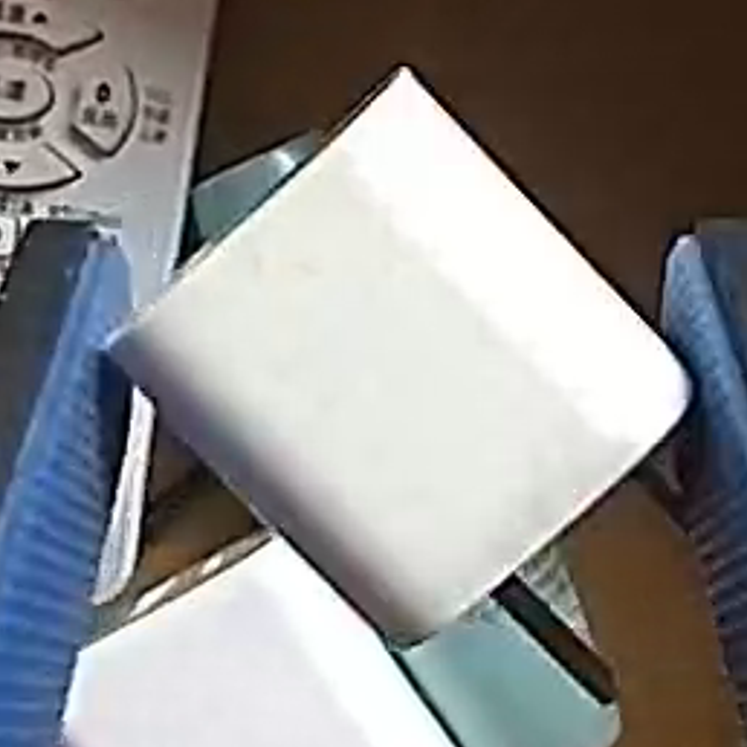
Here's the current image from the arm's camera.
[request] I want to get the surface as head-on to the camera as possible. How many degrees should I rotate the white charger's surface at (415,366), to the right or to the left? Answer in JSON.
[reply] {"turn": "left", "degrees": 4}
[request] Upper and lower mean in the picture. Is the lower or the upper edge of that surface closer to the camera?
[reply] the lower edge
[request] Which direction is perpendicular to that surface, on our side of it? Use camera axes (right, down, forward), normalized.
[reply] (0.05, -0.23, -0.97)
